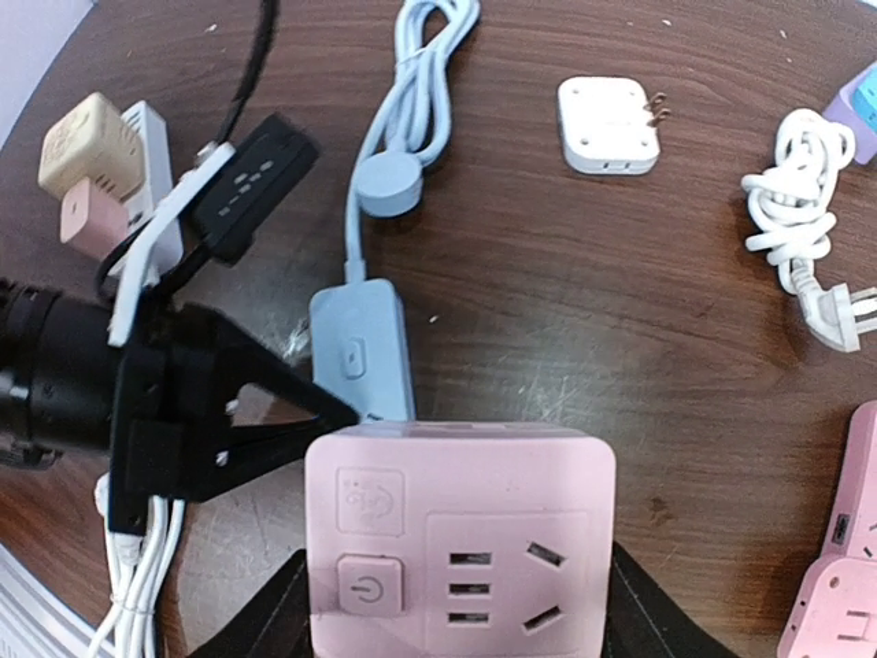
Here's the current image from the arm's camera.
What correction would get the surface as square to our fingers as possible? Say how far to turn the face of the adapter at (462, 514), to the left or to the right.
turn it 1° to the right
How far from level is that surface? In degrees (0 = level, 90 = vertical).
9°
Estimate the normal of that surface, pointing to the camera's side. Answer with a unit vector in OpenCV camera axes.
(-0.04, -0.14, -0.99)
